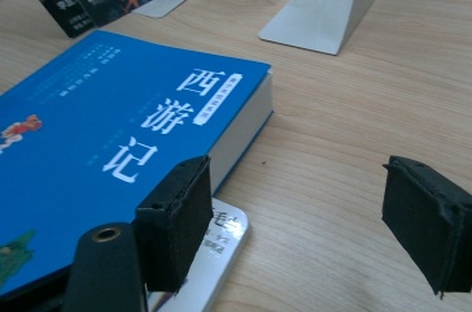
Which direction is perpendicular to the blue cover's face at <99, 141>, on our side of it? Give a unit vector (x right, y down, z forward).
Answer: [-0.22, -0.59, -0.77]
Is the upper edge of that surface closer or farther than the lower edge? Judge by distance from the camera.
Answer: Farther
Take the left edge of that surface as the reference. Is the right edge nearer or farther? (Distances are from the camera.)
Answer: Nearer
